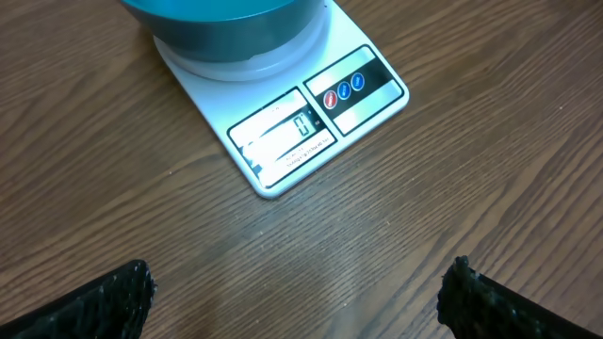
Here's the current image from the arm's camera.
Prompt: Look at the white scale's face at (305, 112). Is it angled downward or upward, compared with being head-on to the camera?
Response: Up.

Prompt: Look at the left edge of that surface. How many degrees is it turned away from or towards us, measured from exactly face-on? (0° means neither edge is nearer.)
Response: Towards by 7°.

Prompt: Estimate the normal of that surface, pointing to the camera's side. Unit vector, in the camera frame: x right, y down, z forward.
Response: [0.10, -0.20, -0.97]

